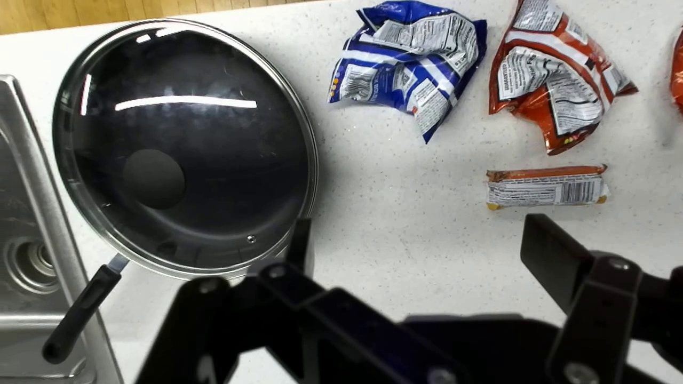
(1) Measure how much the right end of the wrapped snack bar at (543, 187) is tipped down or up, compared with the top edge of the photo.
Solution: 3° up
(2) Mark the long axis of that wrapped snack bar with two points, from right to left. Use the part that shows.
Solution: (608, 184) and (486, 190)
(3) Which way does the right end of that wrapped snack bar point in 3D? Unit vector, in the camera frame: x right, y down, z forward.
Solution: (0.99, -0.05, -0.11)
